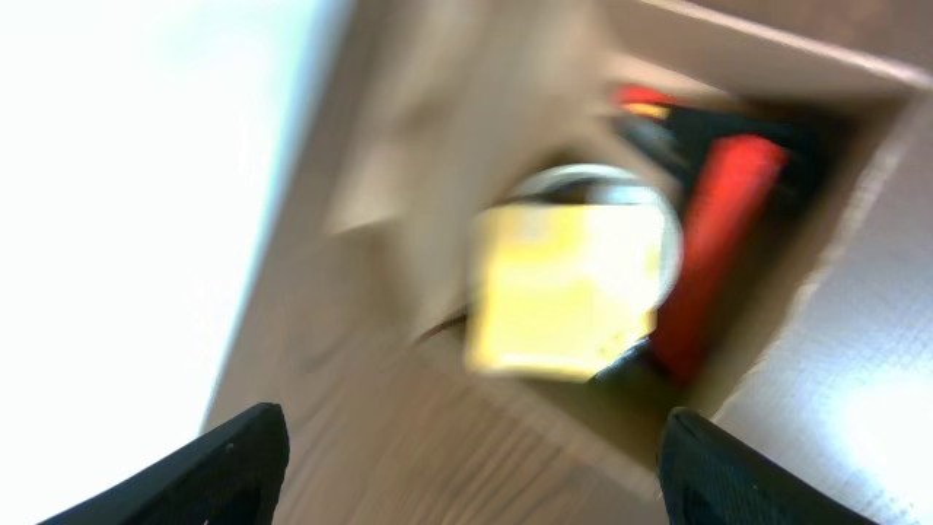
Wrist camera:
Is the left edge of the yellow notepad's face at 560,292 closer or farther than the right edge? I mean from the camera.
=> Farther
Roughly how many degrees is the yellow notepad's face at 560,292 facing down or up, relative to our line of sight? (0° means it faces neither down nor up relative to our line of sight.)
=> Down by 7 deg
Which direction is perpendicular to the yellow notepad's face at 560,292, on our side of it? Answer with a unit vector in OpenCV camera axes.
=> x=-0.48, y=0.06, z=-0.87
